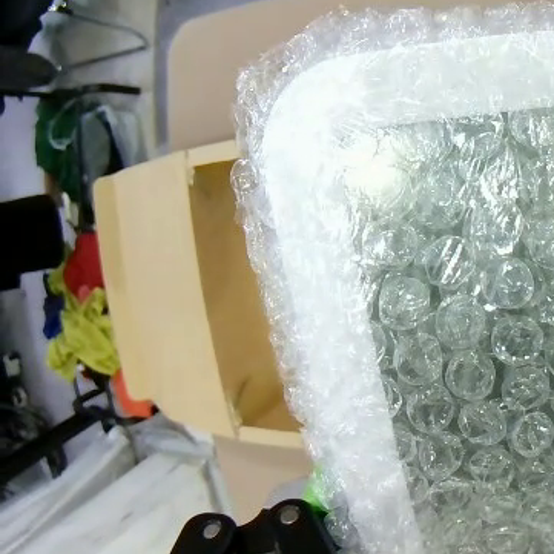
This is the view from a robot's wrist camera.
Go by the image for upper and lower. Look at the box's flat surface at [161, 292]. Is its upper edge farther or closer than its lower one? Closer.
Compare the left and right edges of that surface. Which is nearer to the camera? Right.
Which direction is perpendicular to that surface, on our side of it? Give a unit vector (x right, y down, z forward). [-0.76, 0.18, -0.62]
